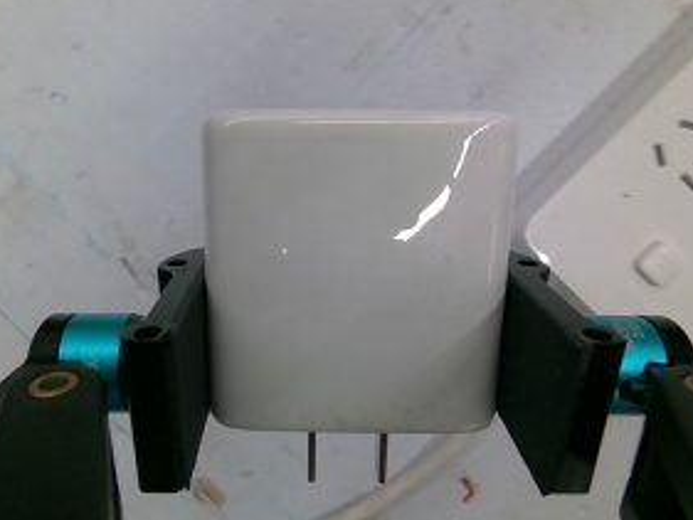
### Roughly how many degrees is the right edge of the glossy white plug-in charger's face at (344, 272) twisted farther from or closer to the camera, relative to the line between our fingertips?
closer by 1°

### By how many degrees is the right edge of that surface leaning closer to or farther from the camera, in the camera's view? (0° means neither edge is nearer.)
farther by 4°

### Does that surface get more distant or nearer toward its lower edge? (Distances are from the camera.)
more distant

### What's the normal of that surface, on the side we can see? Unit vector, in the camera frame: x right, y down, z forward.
[0.07, 0.16, -0.99]

